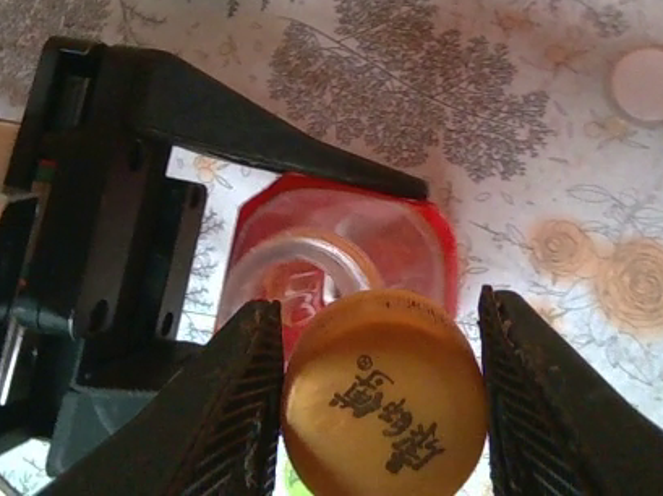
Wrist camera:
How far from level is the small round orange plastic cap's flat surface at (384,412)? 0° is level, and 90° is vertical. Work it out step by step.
Normal (right, down, forward): x=-0.02, y=0.14, z=-0.99
Up: x=-0.21, y=-0.01, z=-0.98
Result: 14°
